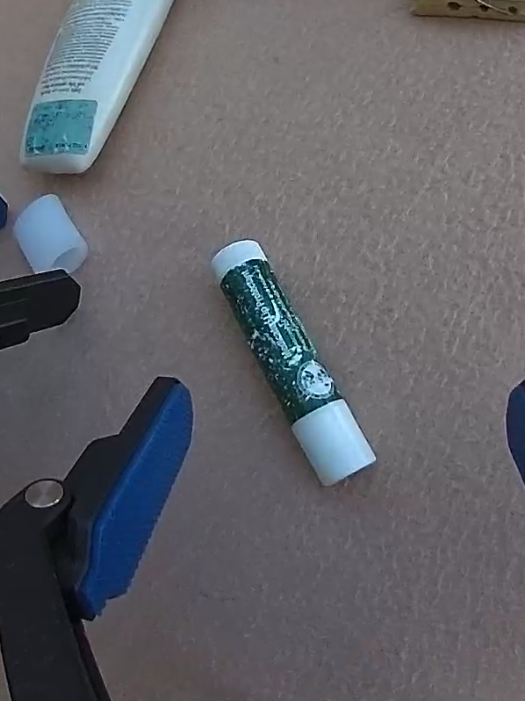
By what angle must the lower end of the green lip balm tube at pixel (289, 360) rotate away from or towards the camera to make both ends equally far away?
turn it away from the camera by 15 degrees
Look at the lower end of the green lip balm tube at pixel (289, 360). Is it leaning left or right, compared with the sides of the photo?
right
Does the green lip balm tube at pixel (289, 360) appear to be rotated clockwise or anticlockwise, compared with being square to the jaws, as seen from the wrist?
anticlockwise
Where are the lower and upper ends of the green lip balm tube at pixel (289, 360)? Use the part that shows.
(350, 475) and (232, 243)
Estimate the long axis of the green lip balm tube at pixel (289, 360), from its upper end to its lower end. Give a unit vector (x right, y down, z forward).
x=0.42, y=0.86, z=-0.28
